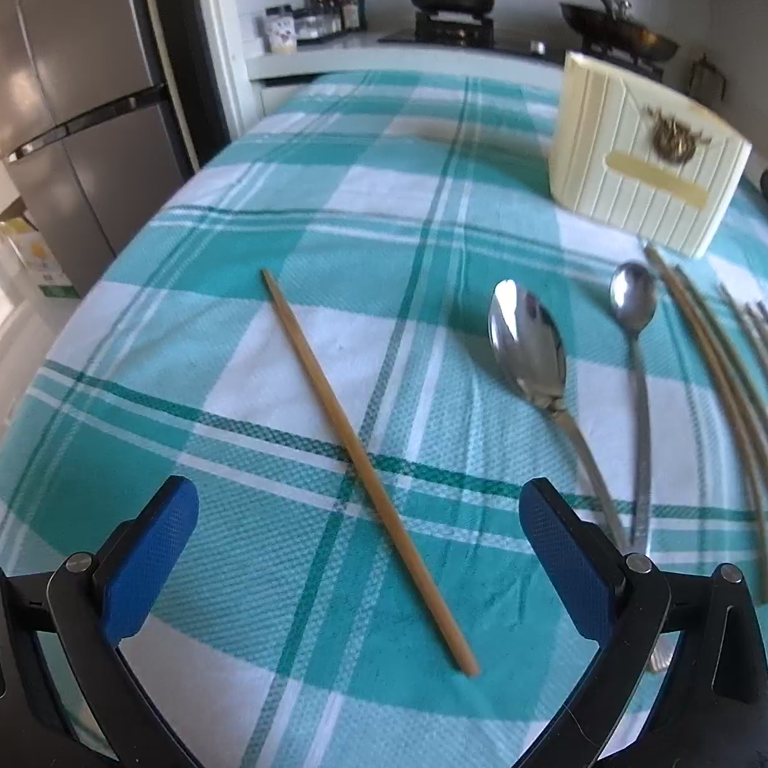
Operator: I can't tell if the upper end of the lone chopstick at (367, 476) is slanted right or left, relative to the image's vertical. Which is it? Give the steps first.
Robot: Ends: upper (264, 268); lower (476, 675)
Result: left
